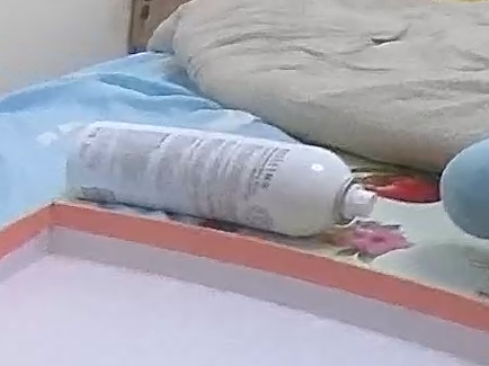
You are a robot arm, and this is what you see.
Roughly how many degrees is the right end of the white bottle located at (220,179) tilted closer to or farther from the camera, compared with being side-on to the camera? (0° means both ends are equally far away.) Closer to the camera by 32 degrees
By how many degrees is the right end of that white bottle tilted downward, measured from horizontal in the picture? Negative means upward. 10
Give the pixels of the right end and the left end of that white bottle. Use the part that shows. (372,210) and (69,158)
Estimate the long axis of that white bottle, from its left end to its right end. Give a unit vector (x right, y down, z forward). x=0.85, y=0.21, z=-0.48
